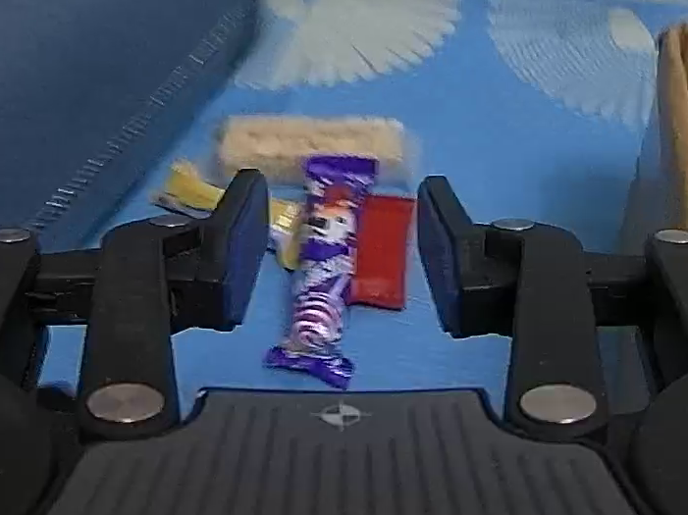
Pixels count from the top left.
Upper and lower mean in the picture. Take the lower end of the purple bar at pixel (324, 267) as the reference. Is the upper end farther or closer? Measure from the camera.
Farther.
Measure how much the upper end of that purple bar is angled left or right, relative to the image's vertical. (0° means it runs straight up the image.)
Right by 10 degrees.
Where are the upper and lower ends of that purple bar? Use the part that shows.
(343, 152) and (304, 382)
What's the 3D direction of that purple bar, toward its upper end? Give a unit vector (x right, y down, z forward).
x=0.14, y=-0.90, z=0.42
